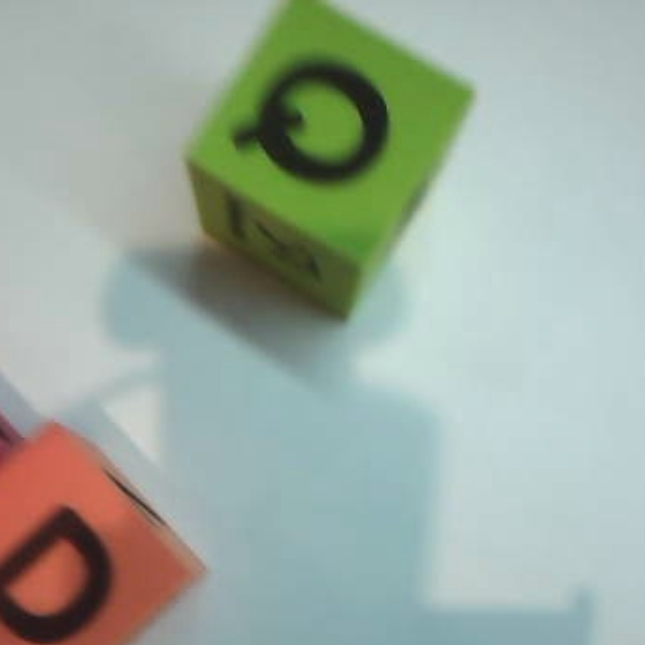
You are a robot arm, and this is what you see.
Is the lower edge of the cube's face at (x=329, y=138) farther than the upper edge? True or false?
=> false
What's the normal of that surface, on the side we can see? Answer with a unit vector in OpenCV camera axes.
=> x=0.04, y=-0.20, z=-0.98
